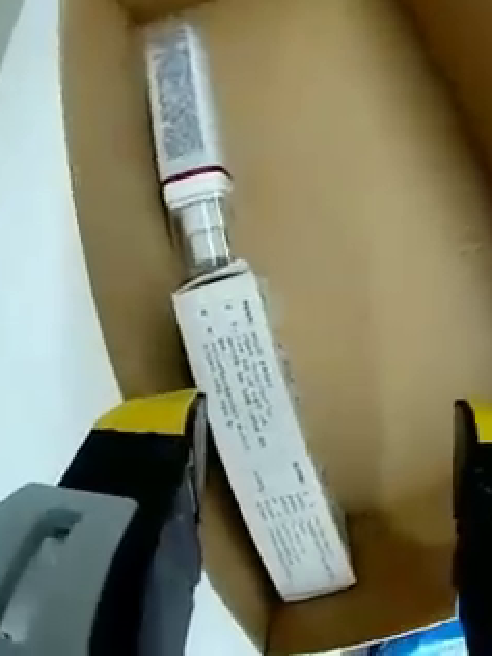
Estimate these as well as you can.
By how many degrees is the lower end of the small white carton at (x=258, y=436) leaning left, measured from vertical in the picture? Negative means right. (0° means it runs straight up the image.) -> -19
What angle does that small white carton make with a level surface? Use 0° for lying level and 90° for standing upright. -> 0 degrees.
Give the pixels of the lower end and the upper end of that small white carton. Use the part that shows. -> (x=320, y=596) and (x=210, y=268)
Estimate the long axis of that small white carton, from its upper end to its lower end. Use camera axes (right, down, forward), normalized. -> x=0.26, y=0.97, z=0.01
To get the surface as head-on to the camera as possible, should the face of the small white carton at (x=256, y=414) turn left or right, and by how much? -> Turn it right by 6 degrees.
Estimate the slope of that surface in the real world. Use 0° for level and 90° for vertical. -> 5 degrees.
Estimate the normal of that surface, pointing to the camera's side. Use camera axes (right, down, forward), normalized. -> x=-0.13, y=0.04, z=-0.99
